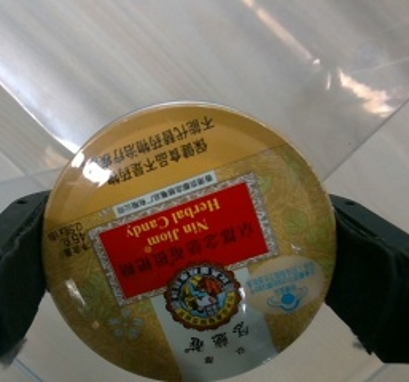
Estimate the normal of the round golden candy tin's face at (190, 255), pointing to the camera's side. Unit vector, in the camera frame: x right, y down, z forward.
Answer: [0.12, 0.15, -0.98]
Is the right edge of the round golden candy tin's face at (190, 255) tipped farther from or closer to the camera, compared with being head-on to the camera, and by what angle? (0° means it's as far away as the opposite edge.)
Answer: 4 deg farther from the camera.
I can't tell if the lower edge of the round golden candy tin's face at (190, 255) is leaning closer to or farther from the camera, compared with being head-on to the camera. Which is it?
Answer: Farther from the camera.
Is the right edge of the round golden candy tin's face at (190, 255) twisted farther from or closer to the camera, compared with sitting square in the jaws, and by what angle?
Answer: 2 deg closer to the camera.
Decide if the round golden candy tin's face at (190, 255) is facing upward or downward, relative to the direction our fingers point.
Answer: Upward.
